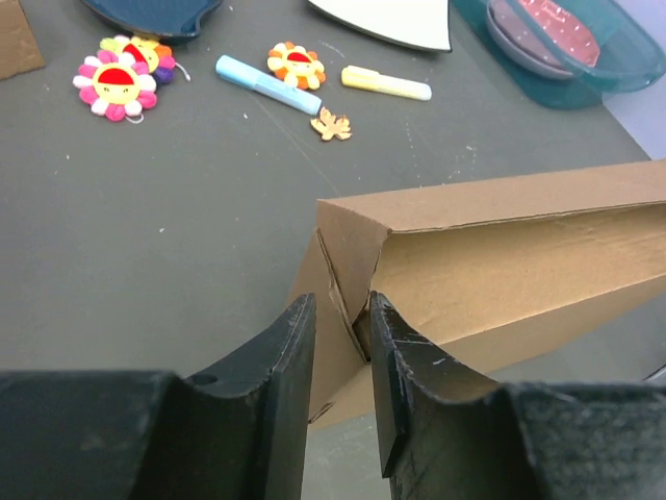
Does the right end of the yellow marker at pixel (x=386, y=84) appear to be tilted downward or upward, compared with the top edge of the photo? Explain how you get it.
Ends: right (x=431, y=94); left (x=341, y=74)
Result: Down

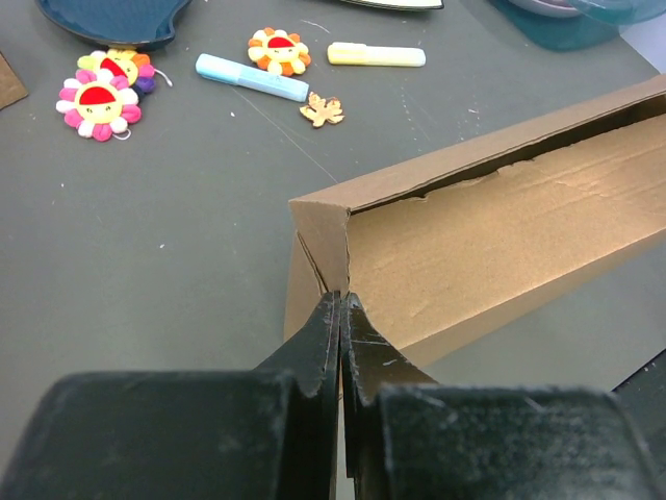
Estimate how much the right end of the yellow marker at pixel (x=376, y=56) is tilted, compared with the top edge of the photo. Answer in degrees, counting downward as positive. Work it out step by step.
Ends: right (x=425, y=58); left (x=328, y=53)
Result: 3

